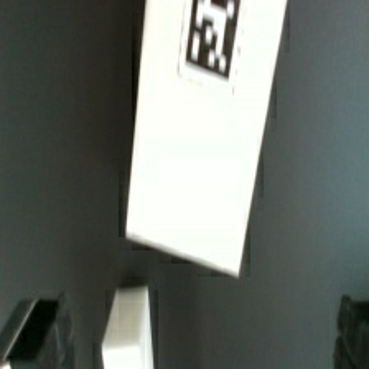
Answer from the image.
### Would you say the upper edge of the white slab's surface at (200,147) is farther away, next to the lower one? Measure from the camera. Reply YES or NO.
NO

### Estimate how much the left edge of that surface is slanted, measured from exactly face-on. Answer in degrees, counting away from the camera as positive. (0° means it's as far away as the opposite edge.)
-3

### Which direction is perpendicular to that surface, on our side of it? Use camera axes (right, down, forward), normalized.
(-0.01, 0.32, -0.95)

